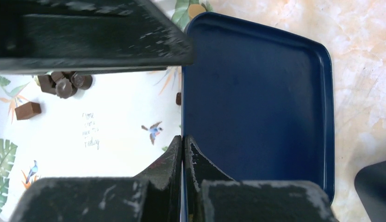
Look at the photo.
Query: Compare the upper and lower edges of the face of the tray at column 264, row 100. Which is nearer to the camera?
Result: lower
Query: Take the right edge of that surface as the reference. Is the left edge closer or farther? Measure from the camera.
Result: closer
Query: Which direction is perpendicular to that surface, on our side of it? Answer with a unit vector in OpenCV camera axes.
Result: x=0.44, y=-0.08, z=-0.90
